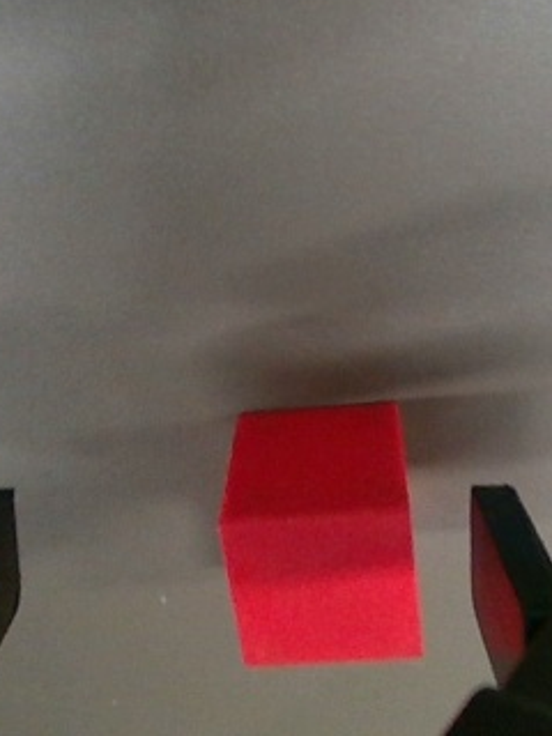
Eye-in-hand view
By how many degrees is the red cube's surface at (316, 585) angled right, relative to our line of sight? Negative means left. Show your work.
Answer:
Normal (right, down, forward): [-0.06, 0.48, -0.88]
Result: -1
